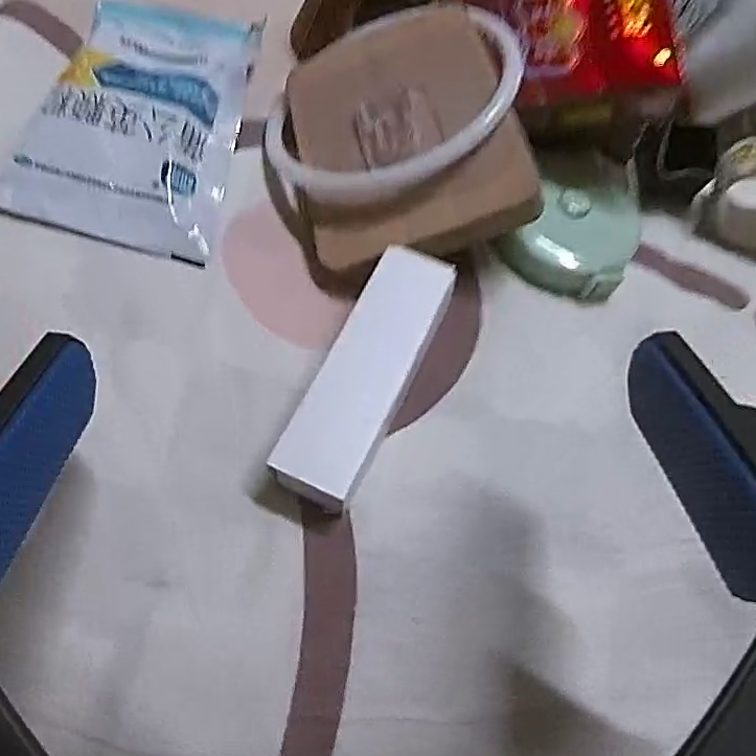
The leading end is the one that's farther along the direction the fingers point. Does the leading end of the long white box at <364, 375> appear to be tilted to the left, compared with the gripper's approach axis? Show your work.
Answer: Ends: upper <429, 254>; lower <296, 495>
Axis, lower to upper (right, down, forward): (0.44, -0.84, 0.33)
Fingers: (-0.04, -0.57, 0.82)
Result: no
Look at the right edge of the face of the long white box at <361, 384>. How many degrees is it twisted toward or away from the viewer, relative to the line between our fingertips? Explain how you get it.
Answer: Normal (right, down, forward): (0.05, -0.34, -0.94)
Line between the fingertips: (1.00, 0.00, 0.05)
Result: 0°
